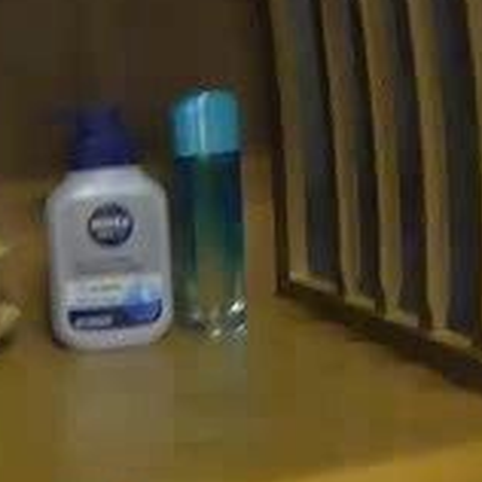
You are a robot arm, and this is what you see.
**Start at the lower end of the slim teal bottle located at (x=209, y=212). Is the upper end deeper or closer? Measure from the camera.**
closer

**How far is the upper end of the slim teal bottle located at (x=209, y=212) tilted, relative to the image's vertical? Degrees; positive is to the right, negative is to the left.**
-2

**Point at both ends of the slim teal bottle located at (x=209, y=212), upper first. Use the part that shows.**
(x=203, y=87) and (x=212, y=337)

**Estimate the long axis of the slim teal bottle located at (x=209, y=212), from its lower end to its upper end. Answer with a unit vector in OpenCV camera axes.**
x=-0.03, y=-0.97, z=-0.23

